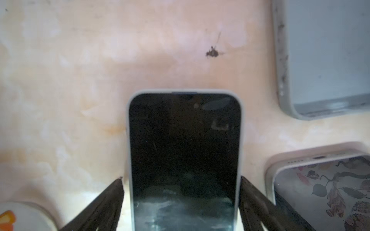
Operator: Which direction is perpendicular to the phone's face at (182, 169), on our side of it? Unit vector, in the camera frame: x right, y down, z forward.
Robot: [0.02, 0.20, -0.98]
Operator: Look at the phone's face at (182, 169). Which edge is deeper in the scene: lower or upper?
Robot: lower
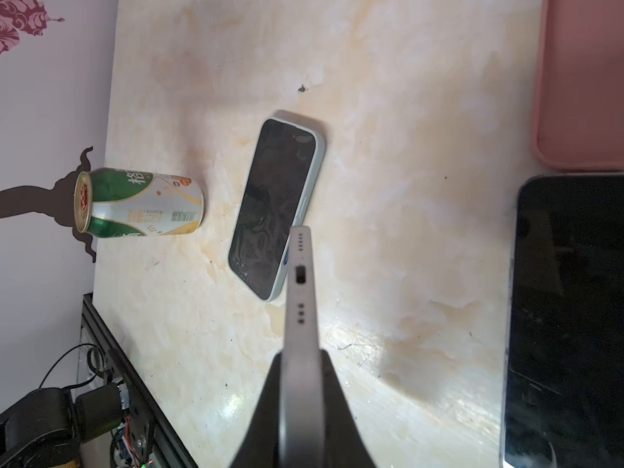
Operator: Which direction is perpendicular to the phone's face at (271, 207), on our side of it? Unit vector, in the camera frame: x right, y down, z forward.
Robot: [-0.63, 0.04, -0.78]
